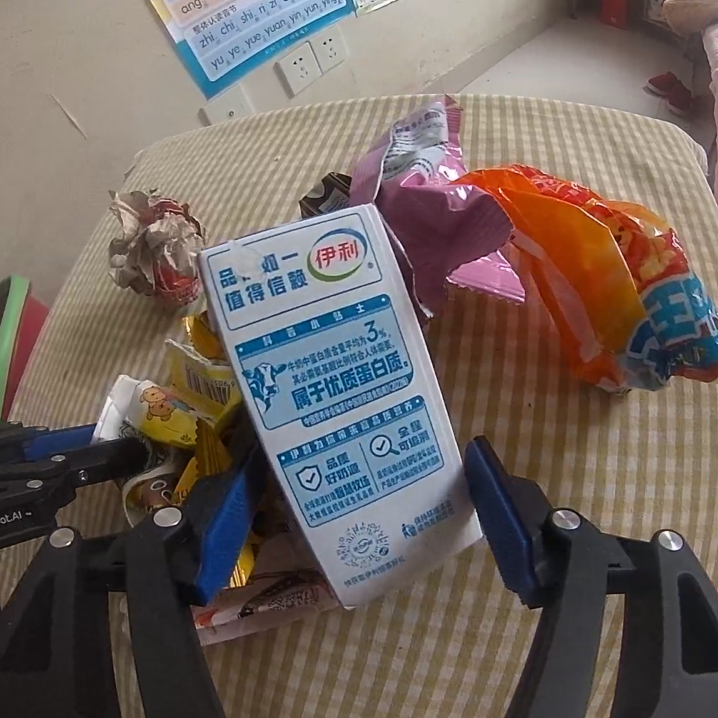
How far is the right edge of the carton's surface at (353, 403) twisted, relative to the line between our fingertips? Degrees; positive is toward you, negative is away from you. -18
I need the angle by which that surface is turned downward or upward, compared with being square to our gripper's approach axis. 17 degrees upward
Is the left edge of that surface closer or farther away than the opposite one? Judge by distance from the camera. closer
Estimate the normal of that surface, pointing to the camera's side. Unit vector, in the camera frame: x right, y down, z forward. x=0.29, y=-0.01, z=-0.96
